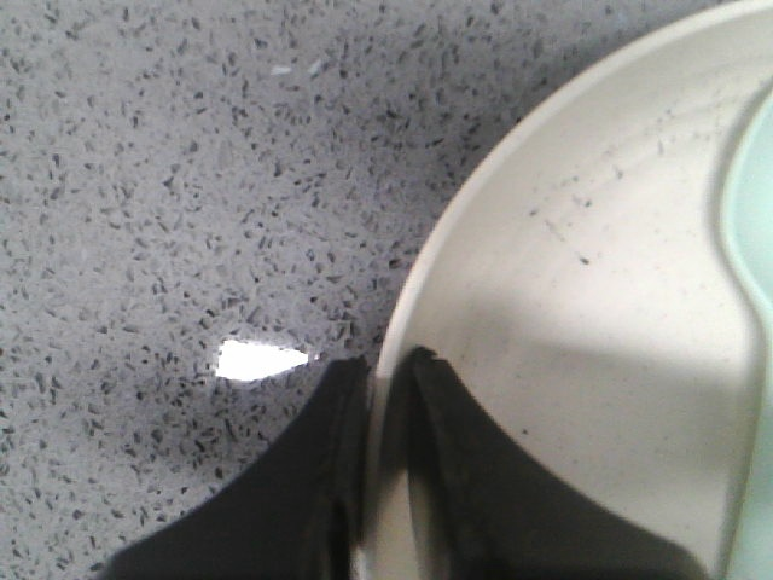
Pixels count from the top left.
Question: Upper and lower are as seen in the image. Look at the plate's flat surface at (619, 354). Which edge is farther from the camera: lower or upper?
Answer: The lower edge.

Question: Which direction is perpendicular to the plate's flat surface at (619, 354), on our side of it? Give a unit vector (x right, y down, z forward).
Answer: [-0.04, 0.09, -1.00]

